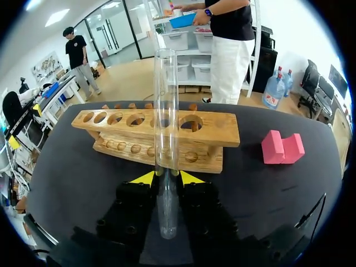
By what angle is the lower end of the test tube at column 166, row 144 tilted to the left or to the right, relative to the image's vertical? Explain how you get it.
Ends: lower column 169, row 238; upper column 166, row 48
Result: 1 degree right.

